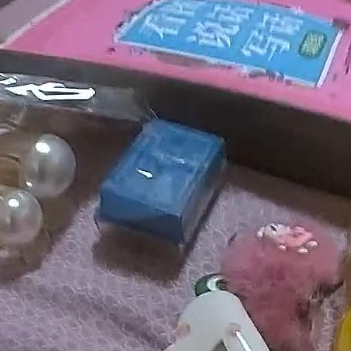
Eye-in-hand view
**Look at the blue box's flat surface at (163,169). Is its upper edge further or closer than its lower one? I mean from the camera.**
Further.

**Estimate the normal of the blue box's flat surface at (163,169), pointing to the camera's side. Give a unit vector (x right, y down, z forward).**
x=0.01, y=-0.69, z=-0.73

